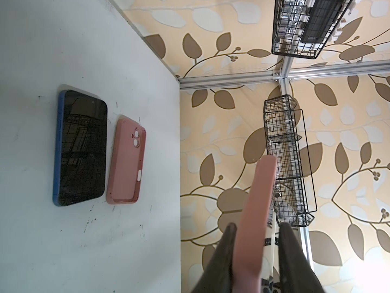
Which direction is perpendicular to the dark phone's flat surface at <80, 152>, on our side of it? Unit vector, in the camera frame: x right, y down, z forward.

(0.94, -0.07, -0.33)

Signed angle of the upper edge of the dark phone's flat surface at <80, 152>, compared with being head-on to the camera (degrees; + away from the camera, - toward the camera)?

4

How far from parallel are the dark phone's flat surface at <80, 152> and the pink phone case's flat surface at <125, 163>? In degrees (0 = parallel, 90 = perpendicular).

1 degree

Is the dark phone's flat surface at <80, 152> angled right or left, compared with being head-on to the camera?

right

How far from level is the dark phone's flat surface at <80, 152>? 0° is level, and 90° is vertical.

2 degrees

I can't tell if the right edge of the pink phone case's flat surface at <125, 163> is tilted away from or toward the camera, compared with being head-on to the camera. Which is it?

away from the camera

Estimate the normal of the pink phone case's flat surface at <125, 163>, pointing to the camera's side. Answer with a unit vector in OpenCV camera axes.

(0.94, -0.08, -0.32)

